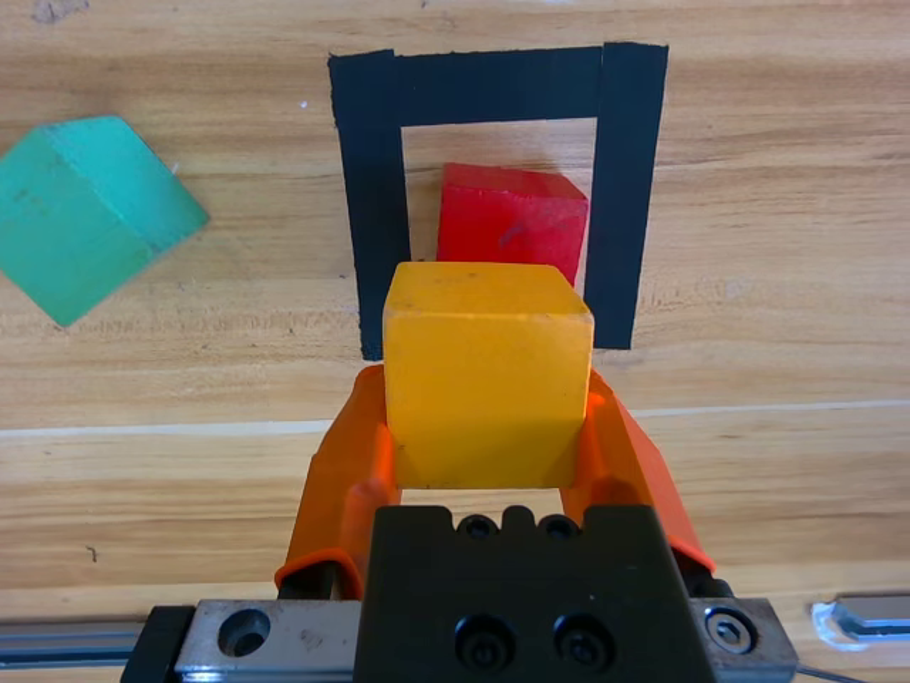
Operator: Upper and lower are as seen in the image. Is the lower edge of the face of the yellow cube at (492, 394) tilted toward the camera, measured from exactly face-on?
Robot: no
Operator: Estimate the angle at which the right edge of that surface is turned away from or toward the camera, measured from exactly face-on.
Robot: away by 5°
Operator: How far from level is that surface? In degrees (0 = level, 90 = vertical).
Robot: 5°
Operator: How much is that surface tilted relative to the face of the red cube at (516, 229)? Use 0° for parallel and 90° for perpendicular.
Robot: 8°
